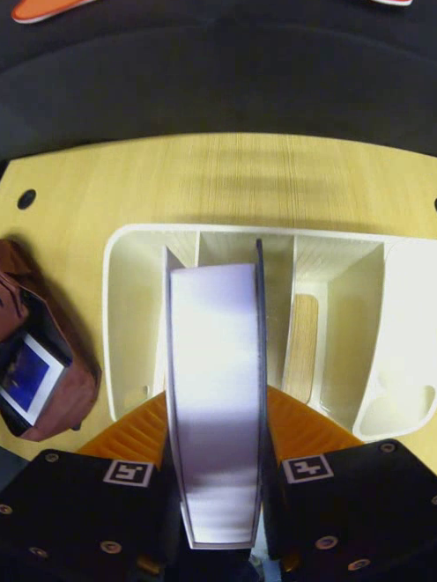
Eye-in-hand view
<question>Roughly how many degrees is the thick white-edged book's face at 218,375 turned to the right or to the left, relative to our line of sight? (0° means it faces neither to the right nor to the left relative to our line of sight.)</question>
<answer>2 deg left.</answer>
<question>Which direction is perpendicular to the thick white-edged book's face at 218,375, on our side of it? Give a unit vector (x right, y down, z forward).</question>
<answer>x=-0.04, y=-0.18, z=-0.98</answer>
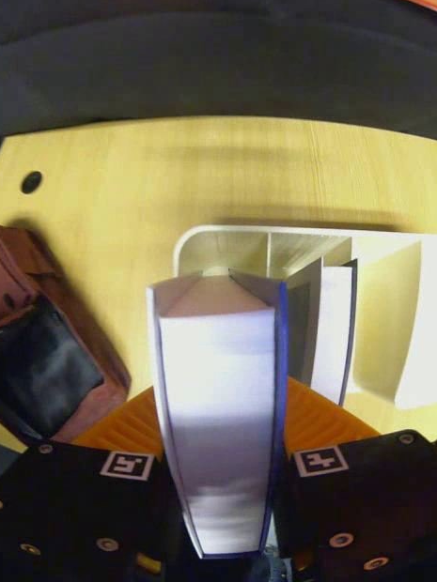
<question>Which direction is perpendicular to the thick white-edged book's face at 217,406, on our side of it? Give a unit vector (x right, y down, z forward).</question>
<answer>x=0.07, y=0.07, z=-1.00</answer>
